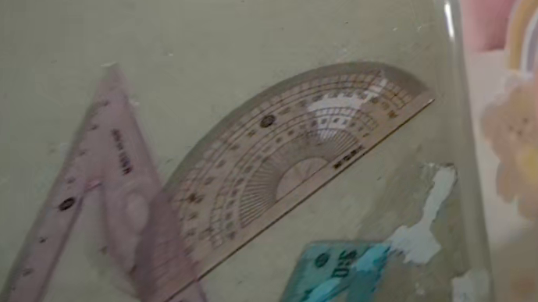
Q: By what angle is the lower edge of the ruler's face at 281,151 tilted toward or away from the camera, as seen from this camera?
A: Toward by 30 degrees
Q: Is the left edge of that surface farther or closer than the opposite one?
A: Farther
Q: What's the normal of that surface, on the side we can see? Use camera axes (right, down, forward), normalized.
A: x=-0.42, y=-0.46, z=-0.78
